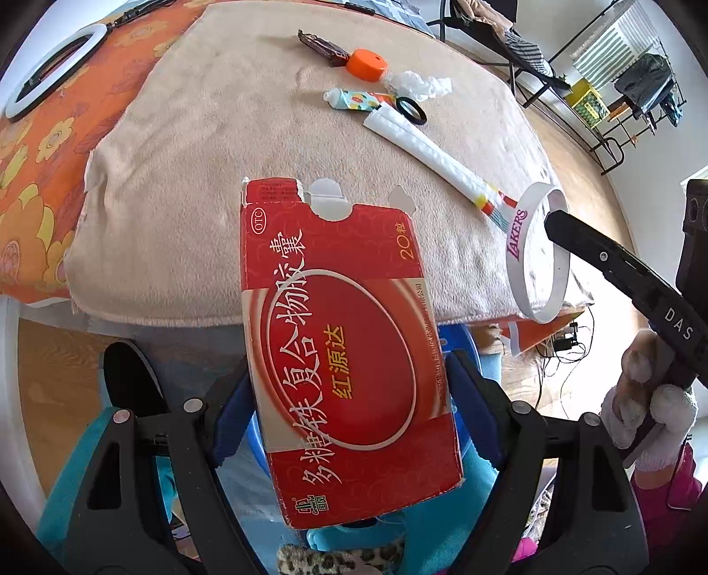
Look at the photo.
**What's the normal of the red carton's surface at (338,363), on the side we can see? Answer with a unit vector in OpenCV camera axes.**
[0.26, -0.29, -0.92]

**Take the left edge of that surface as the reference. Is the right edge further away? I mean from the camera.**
Yes

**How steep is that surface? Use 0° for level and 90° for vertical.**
6°

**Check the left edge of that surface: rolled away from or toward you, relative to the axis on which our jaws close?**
Toward

